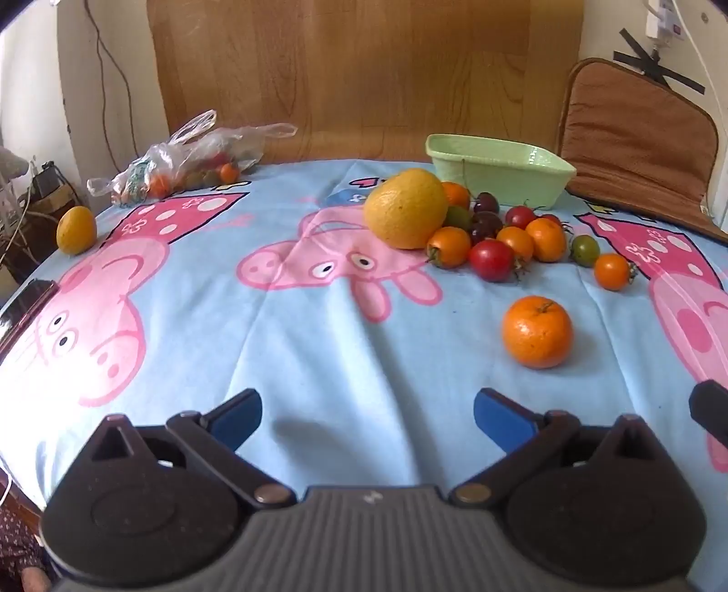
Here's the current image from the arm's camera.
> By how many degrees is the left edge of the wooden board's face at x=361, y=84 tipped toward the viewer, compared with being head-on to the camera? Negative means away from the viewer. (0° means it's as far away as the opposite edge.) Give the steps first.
Normal (right, down, forward): x=-0.18, y=0.64, z=-0.74
Result: -11
